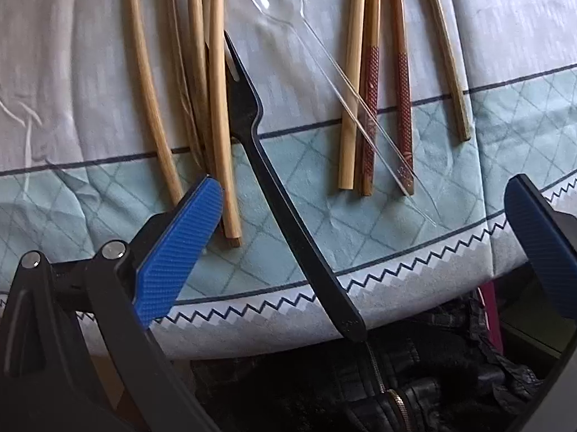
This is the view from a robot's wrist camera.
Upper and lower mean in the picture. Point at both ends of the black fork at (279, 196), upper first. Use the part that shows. (217, 38) and (359, 344)
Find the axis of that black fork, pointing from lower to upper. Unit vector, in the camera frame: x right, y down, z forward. (-0.41, -0.91, 0.05)
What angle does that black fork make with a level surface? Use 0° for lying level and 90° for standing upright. 16°
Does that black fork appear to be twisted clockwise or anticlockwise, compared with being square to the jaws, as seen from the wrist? anticlockwise
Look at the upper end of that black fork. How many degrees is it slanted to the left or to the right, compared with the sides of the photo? left by 25°
